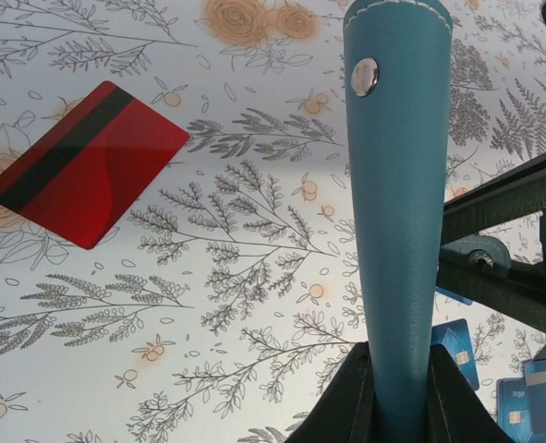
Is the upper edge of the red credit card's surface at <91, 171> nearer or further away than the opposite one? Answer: Further away
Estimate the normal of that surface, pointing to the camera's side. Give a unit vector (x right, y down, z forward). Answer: (0.19, -0.21, -0.96)
